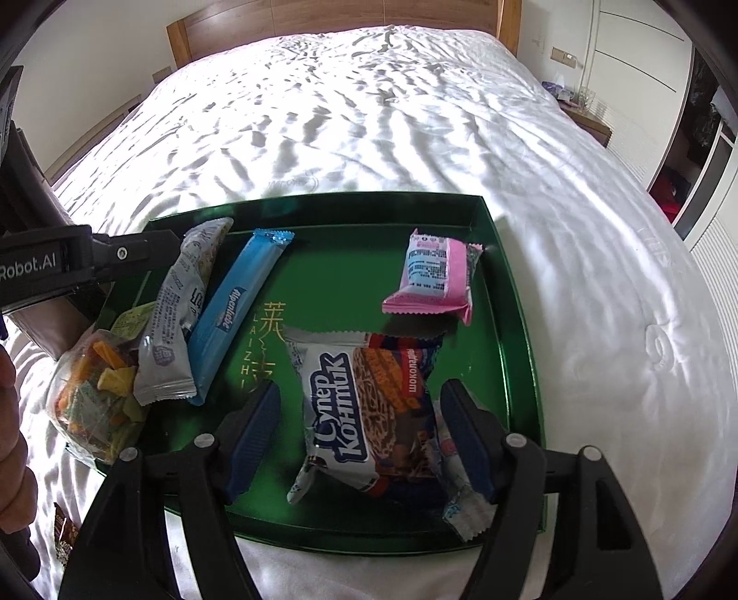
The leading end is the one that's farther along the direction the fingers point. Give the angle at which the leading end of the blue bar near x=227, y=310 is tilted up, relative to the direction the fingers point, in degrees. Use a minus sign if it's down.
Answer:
45
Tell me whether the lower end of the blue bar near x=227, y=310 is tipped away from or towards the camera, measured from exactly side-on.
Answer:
Towards.
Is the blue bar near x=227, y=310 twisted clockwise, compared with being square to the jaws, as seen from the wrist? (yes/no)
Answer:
Yes.
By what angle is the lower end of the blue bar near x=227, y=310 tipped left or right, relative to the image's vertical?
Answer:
Left by 26°.
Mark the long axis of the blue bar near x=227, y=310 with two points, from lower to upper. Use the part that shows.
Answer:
x=189, y=402 and x=275, y=222
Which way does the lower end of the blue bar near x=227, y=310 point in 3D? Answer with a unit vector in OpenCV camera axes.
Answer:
x=-0.22, y=0.83, z=-0.52
